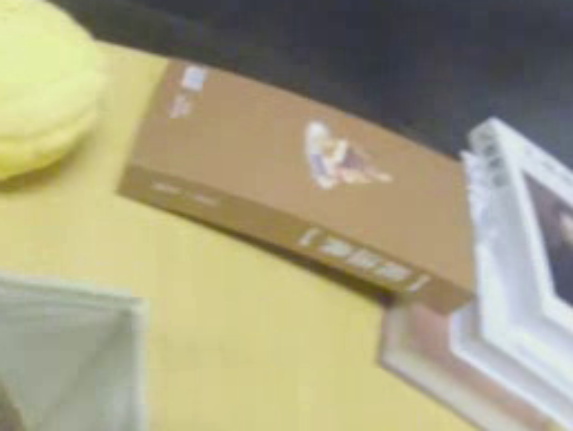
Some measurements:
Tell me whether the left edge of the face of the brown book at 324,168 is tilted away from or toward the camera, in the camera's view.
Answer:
Toward the camera.
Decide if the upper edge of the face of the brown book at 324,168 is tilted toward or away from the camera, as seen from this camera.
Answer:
Away from the camera.
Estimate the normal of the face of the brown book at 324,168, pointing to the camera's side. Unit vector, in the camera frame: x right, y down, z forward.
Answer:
[0.43, -0.61, -0.67]
